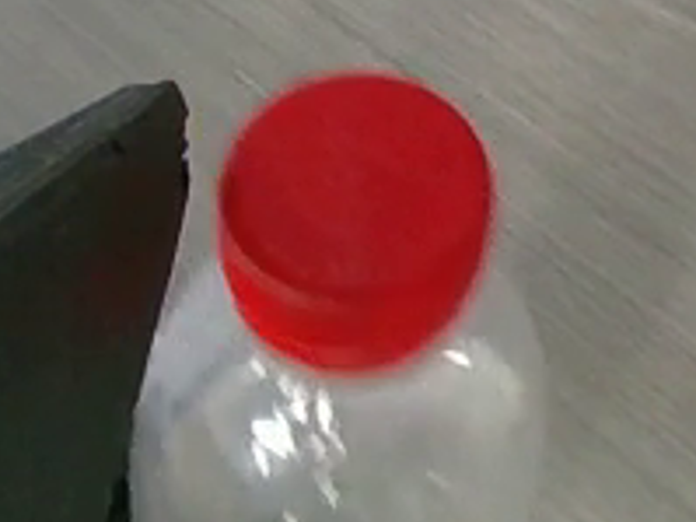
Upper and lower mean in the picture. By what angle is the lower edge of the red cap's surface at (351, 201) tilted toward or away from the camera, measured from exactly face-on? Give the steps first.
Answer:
Normal (right, down, forward): (-0.03, -0.43, -0.90)
Result: Toward the camera by 28°.
